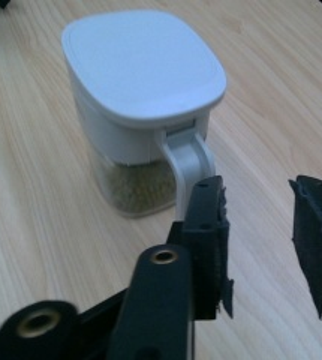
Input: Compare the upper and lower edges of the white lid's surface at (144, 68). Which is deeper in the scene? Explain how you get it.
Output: Normal (right, down, forward): (0.04, -0.53, -0.85)
Result: The upper edge
